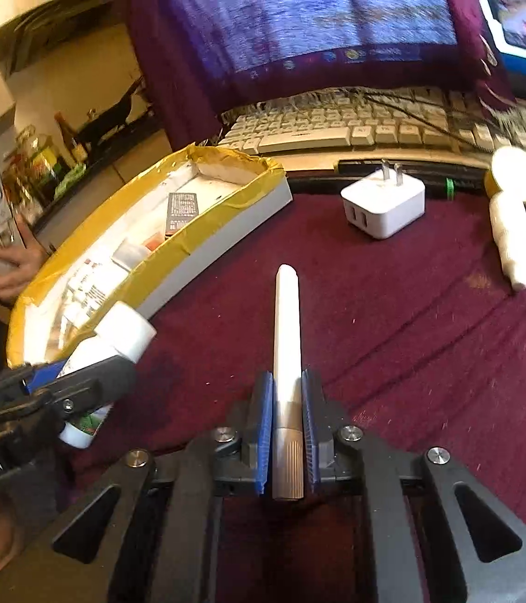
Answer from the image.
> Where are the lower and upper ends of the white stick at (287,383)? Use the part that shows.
(289,499) and (286,265)
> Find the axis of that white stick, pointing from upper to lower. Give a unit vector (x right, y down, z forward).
[-0.05, 0.65, -0.76]
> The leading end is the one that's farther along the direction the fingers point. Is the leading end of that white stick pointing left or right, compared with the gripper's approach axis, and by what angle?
0 deg
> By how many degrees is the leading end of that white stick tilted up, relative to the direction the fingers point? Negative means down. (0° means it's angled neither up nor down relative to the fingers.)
27
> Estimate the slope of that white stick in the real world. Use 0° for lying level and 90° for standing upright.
10 deg
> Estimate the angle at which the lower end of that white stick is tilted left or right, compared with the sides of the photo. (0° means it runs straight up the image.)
Right by 1 deg
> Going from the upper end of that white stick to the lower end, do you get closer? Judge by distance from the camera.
Yes
